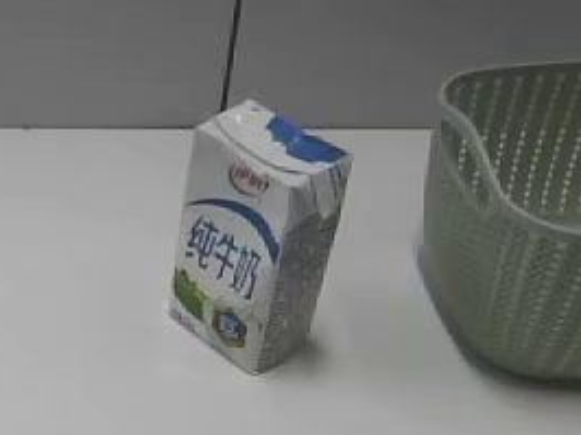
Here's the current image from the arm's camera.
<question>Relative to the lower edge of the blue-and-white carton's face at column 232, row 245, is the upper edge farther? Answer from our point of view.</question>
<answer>no</answer>
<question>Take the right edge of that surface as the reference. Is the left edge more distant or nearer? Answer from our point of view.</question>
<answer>more distant</answer>
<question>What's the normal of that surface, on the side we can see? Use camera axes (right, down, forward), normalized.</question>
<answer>x=-0.69, y=0.23, z=-0.68</answer>
